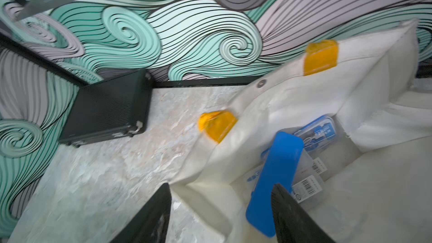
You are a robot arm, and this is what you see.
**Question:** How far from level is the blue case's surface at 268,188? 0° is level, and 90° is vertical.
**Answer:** 3°

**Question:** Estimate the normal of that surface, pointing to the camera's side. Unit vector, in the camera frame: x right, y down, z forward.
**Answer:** [-0.25, -0.41, -0.88]

